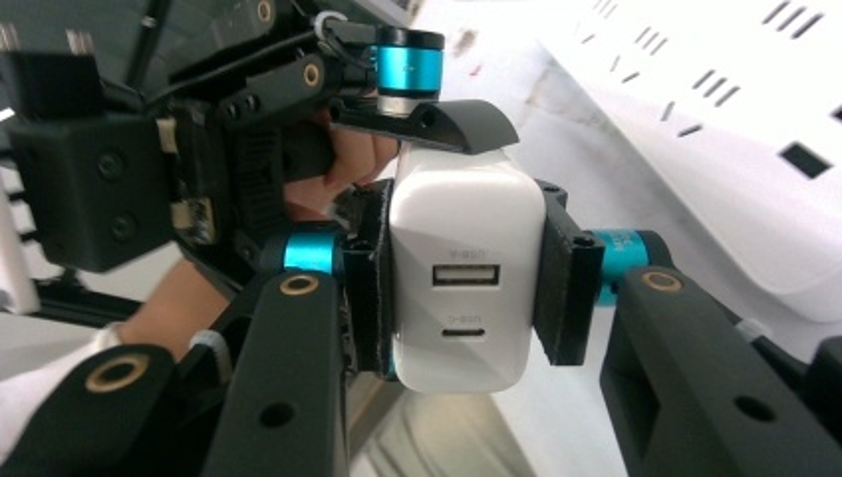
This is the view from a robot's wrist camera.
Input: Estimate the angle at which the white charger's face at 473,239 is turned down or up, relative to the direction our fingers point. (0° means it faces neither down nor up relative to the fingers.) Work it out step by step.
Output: Normal (right, down, forward): x=0.01, y=0.33, z=-0.94
Fingers: x=-0.01, y=-0.31, z=0.95
Result: Down by 1 deg
